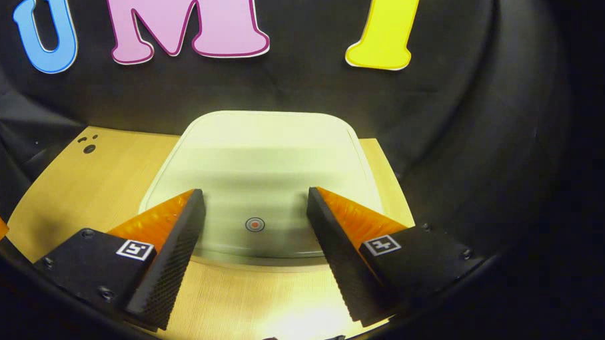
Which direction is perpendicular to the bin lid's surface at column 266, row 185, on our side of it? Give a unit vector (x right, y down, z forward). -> [0.13, -0.60, -0.79]
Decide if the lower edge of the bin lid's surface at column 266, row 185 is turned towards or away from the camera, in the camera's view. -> Towards.
